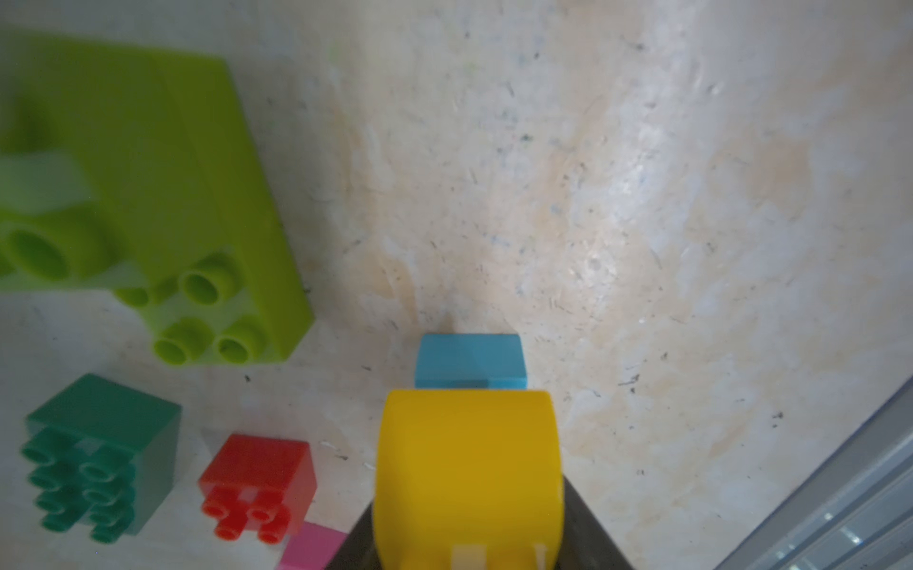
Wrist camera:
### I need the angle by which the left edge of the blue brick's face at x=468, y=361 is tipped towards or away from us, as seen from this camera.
towards by 4°

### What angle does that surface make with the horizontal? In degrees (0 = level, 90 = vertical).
88°

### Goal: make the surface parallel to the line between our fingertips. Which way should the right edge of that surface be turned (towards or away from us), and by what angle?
turn it towards us by 2°

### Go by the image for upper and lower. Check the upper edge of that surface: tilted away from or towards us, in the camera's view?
away

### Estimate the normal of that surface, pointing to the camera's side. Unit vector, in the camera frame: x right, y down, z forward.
(0.02, -0.89, -0.46)

